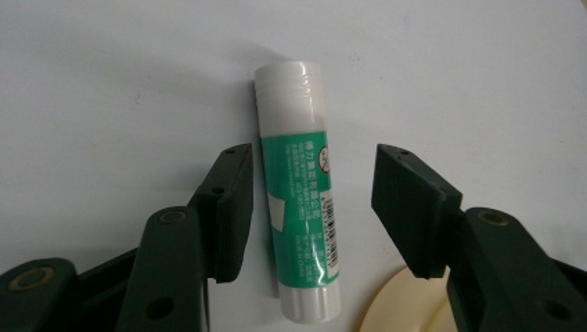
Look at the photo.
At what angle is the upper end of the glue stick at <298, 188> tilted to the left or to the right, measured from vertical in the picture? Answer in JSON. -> {"direction": "left", "degrees": 7}
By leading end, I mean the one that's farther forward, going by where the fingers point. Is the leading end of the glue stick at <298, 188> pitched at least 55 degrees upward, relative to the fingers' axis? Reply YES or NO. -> YES
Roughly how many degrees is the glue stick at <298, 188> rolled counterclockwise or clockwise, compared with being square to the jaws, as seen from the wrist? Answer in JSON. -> {"direction": "CCW", "degrees": 8}
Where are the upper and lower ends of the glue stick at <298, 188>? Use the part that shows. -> <282, 62> and <315, 322>
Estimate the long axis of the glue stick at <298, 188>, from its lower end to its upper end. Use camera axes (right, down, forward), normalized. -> (-0.13, -0.99, -0.05)
